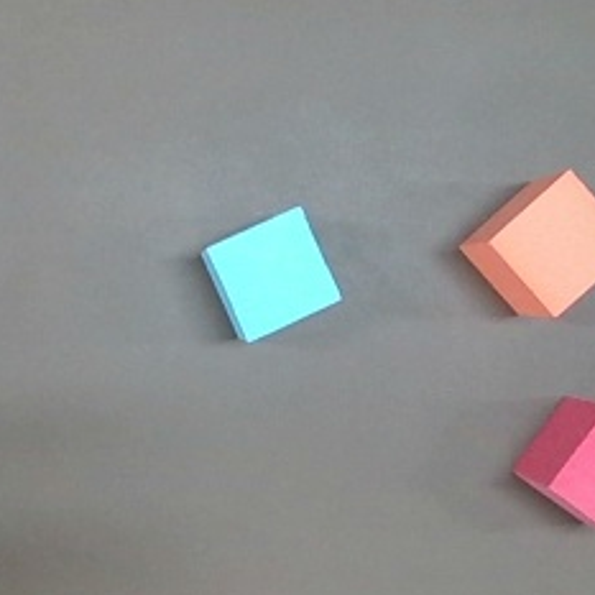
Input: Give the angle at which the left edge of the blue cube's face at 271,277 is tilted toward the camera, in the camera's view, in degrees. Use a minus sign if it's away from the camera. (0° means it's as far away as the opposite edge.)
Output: 5
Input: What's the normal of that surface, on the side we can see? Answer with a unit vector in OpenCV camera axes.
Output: [0.12, -0.01, -0.99]
